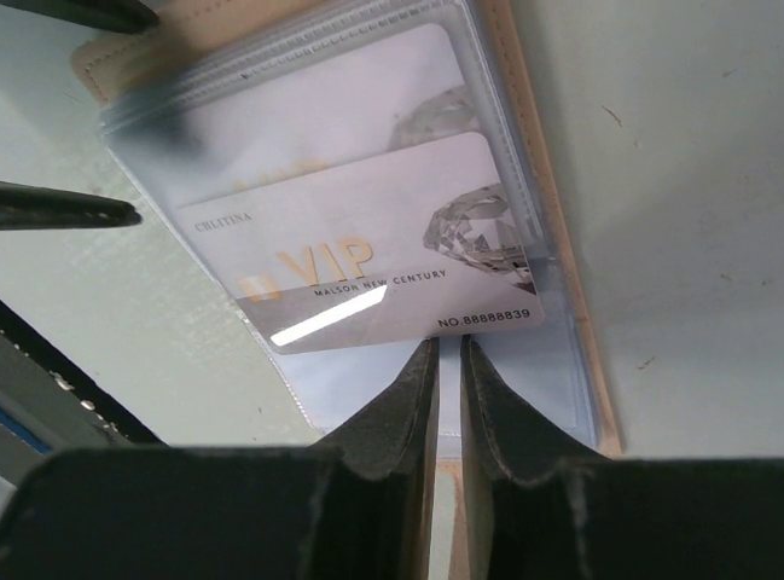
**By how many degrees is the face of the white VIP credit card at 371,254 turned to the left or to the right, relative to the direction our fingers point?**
12 degrees left

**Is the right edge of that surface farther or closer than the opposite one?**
Closer

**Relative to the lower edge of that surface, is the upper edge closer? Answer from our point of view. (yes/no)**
Yes

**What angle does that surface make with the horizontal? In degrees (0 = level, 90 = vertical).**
4 degrees

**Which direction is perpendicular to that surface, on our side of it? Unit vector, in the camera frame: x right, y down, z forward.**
x=-0.29, y=0.62, z=-0.73

